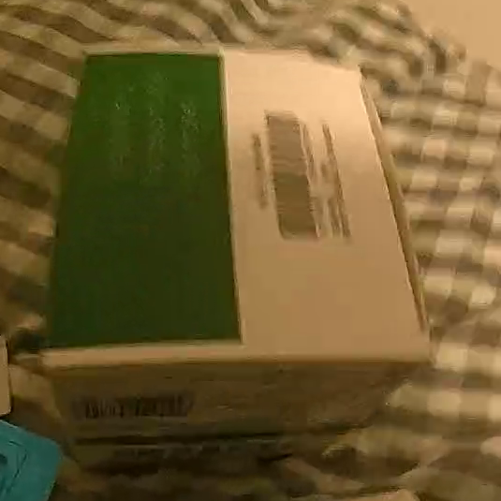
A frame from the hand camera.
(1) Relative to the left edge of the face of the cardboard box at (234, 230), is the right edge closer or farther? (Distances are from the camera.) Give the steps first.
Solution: Normal (right, down, forward): [0.17, -0.55, -0.82]
Result: farther
